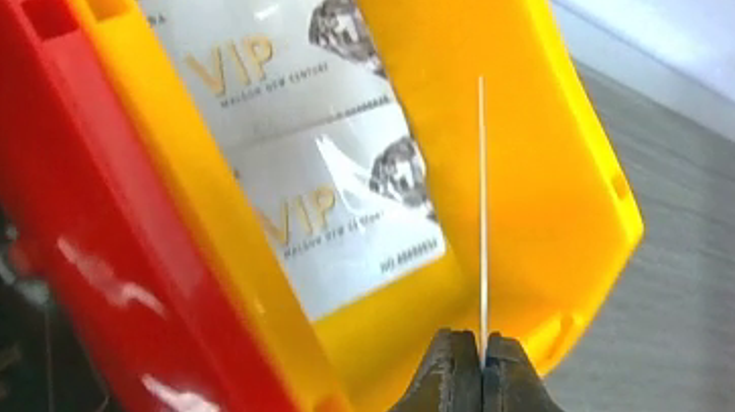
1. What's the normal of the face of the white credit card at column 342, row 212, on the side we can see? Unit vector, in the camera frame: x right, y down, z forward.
[0.54, -0.12, -0.83]
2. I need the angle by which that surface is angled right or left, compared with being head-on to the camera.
Right by 31°
